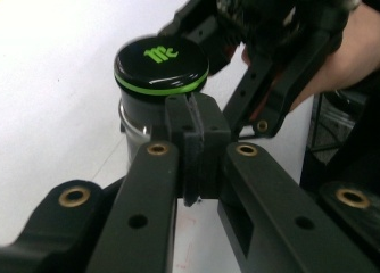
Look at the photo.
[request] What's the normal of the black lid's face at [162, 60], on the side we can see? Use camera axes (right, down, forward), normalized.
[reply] (0.16, -0.55, -0.82)
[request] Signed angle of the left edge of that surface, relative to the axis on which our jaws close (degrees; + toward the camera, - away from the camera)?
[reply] 6
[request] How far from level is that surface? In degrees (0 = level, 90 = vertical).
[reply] 3°
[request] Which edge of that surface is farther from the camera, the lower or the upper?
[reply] upper
